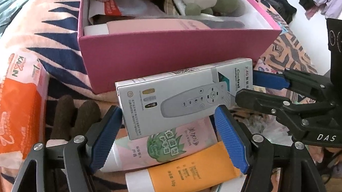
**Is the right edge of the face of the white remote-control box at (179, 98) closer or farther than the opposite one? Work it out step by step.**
Normal (right, down, forward): (0.38, 0.15, -0.91)
Result: farther

